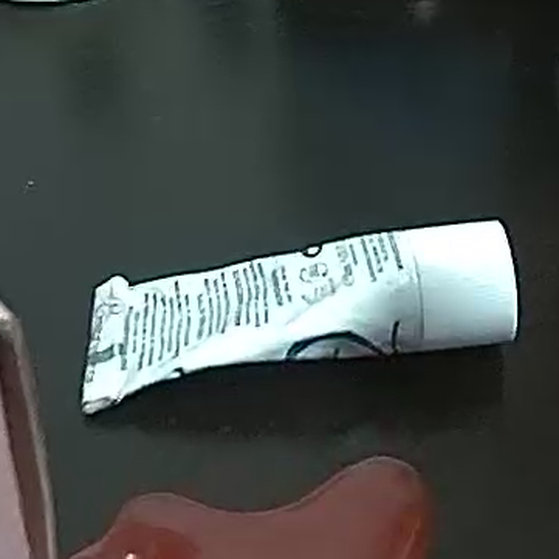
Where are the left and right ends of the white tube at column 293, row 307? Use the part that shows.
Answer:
column 69, row 343 and column 516, row 272
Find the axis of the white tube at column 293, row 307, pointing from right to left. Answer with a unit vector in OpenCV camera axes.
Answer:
(-0.97, 0.16, 0.17)
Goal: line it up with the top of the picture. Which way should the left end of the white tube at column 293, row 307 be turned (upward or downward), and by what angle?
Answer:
turn it 9° up
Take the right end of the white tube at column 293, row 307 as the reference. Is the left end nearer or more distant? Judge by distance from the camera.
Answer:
more distant
